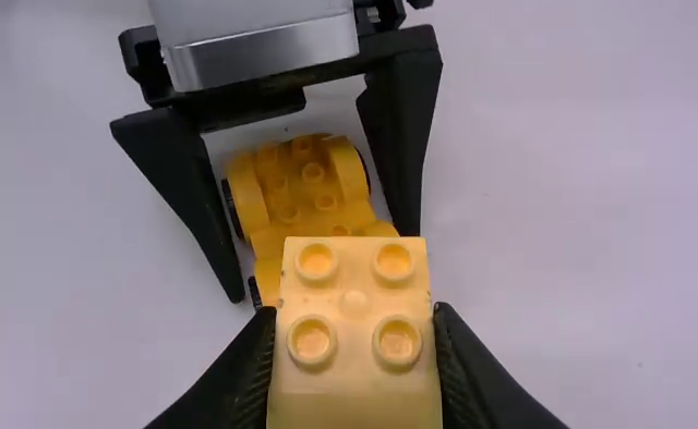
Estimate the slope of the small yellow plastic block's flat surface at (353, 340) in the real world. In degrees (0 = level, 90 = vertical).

3°

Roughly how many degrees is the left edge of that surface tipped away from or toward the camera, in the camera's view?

2° toward

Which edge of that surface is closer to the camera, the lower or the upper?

Lower

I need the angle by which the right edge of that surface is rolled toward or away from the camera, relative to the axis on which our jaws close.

2° away

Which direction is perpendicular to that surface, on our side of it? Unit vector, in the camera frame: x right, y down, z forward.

[0.03, -0.54, -0.84]

